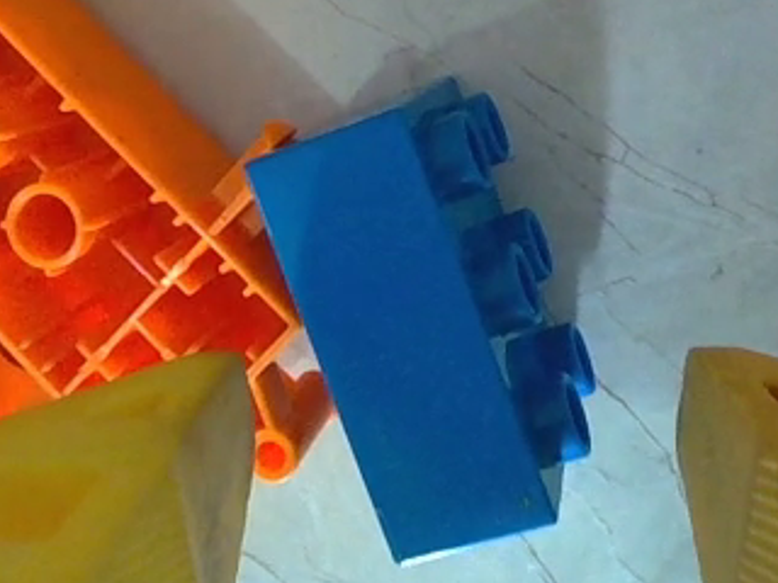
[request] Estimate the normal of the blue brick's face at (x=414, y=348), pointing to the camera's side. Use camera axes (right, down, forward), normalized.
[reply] x=-0.28, y=0.31, z=-0.91
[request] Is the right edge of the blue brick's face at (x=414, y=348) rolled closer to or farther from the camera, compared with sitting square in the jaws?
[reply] closer to the camera
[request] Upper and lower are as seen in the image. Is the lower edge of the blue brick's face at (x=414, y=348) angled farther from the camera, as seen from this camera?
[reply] yes
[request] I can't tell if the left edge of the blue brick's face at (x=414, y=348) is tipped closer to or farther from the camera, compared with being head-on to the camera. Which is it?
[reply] farther from the camera
